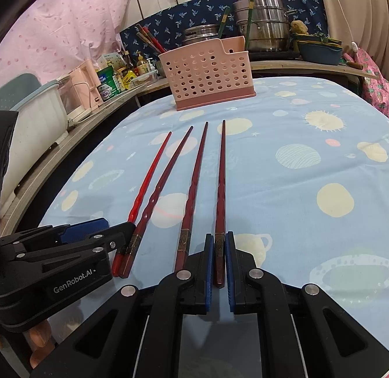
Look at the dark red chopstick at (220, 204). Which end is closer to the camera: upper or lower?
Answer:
Lower.
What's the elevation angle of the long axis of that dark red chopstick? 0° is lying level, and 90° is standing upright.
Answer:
0 deg.
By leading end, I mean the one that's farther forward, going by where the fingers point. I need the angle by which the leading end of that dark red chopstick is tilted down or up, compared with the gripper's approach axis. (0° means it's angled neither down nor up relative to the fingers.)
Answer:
32 deg up.
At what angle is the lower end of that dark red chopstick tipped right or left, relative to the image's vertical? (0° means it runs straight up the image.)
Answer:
2 deg left.
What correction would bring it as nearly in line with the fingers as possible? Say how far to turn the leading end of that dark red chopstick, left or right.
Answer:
Turn it 2 deg left.
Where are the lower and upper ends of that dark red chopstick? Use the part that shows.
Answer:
(217, 288) and (223, 120)
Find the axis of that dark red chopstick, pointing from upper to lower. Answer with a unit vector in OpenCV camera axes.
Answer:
[-0.13, 0.70, -0.70]
